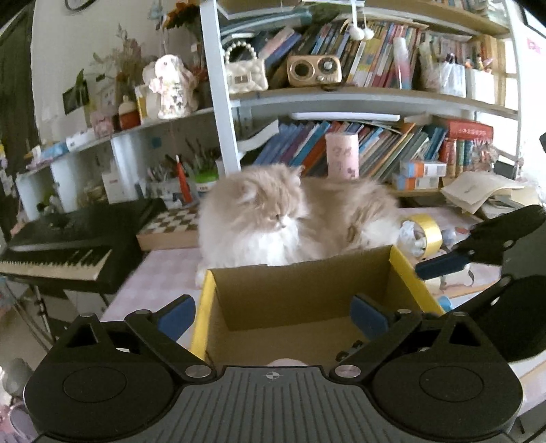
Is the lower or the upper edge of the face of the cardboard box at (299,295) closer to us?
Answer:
the upper edge
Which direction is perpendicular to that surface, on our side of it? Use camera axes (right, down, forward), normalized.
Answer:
x=0.04, y=0.37, z=-0.93
